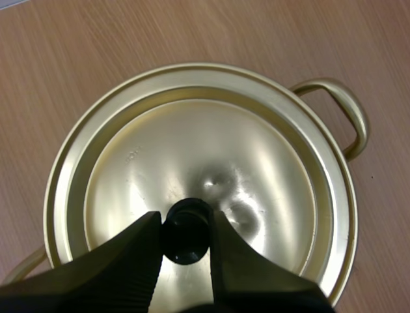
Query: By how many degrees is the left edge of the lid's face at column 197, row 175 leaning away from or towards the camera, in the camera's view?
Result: 4° away from the camera.
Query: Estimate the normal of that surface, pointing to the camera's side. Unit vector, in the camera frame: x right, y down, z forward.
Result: [-0.04, -0.03, -1.00]
